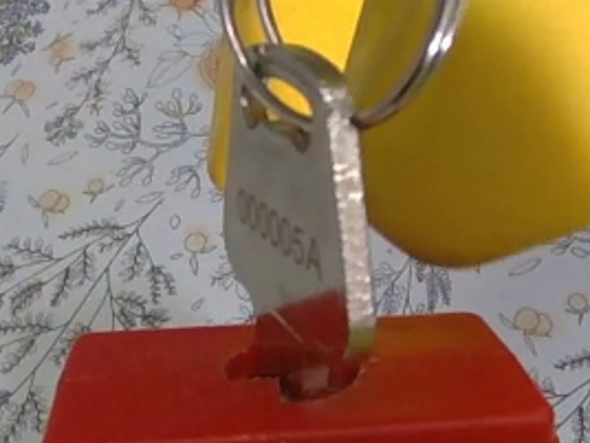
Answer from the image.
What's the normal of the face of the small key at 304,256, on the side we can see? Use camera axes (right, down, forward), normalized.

[-0.88, -0.02, -0.47]

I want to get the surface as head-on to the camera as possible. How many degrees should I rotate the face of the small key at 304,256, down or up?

0°

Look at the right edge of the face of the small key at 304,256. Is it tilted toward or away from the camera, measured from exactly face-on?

toward the camera

